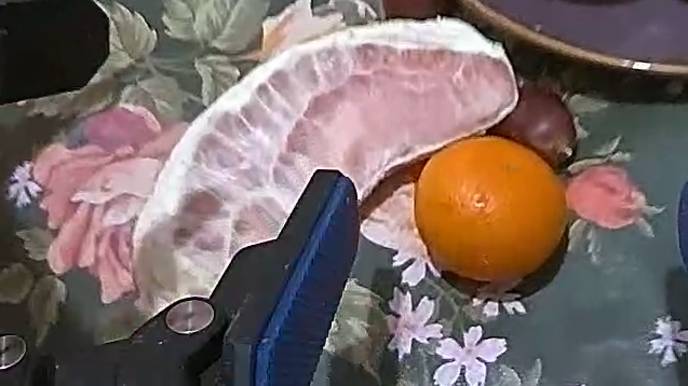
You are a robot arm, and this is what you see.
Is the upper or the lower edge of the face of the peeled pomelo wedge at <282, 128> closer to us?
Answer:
lower
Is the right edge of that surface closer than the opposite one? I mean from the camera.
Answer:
yes
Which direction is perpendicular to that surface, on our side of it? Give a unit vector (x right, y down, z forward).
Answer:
(-0.11, -0.38, -0.92)
